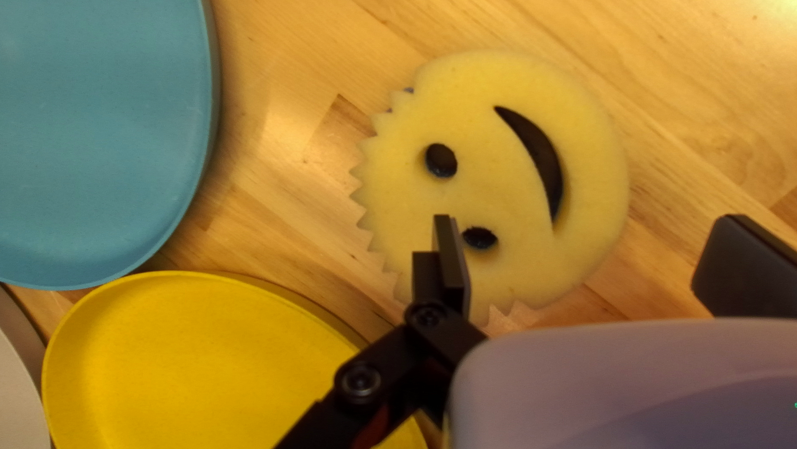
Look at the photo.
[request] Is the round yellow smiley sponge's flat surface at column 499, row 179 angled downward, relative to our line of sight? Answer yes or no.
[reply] yes
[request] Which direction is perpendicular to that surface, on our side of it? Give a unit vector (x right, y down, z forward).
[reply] x=-0.19, y=0.31, z=-0.93
